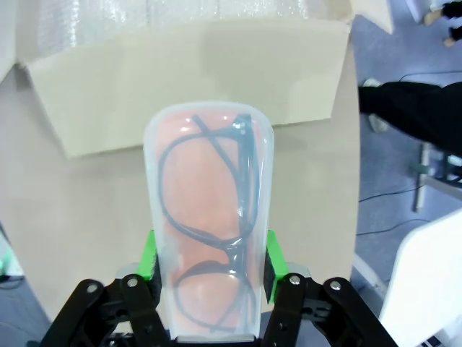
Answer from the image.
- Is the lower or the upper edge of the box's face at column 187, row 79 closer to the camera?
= upper
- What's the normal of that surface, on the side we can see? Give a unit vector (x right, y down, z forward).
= [0.20, 0.71, -0.68]
